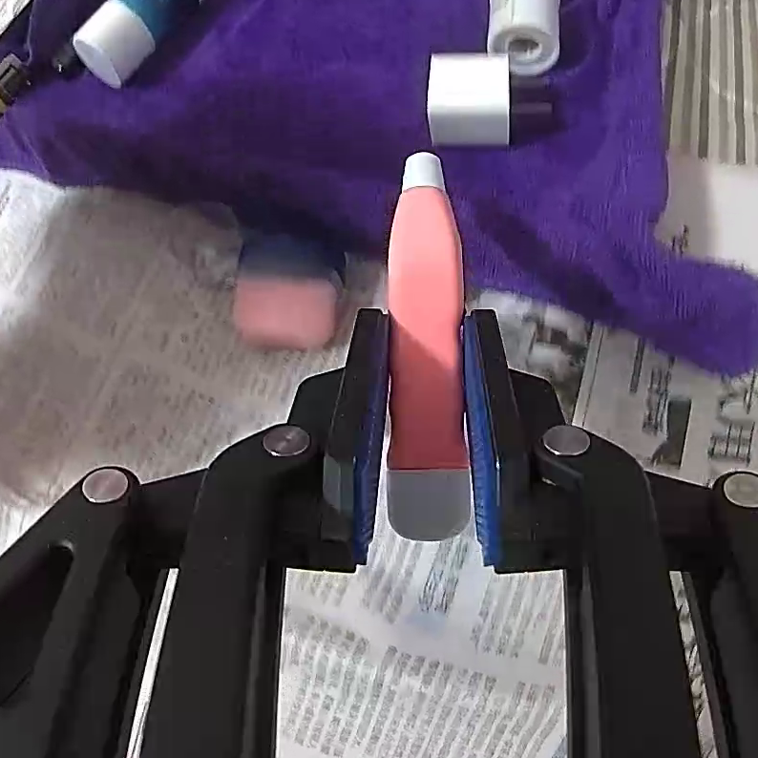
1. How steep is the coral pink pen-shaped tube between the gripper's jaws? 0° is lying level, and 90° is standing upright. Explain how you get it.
Ends: upper <423, 154>; lower <430, 540>
Axis, lower to upper (right, down, forward): x=0.01, y=-0.99, z=0.16
Up: x=-0.18, y=-0.26, z=-0.95
Result: 6°
